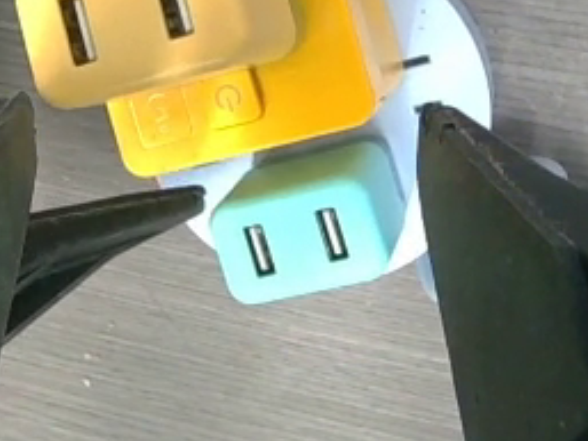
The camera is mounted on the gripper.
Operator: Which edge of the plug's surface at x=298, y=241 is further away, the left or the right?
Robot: The left edge.
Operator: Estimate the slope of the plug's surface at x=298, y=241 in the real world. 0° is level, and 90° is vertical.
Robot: 5 deg.
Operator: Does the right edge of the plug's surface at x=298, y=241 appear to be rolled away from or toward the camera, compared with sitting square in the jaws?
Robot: Toward the camera.
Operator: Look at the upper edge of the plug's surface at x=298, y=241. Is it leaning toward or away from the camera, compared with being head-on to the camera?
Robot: Toward the camera.
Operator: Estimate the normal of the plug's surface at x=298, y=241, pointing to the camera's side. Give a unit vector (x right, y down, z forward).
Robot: x=-0.22, y=0.41, z=-0.89
